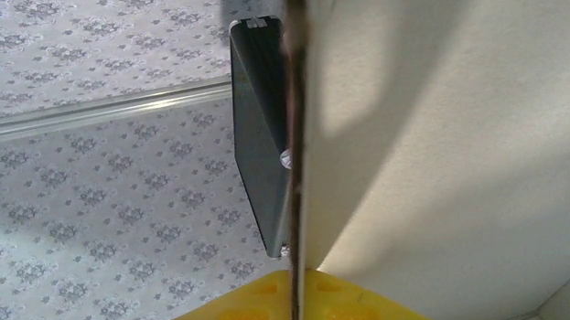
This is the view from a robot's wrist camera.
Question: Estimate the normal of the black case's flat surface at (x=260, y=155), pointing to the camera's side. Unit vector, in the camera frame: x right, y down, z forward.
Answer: x=-0.93, y=0.25, z=-0.26

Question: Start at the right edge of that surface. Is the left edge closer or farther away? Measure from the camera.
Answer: farther away

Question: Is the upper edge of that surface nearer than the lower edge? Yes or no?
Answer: yes

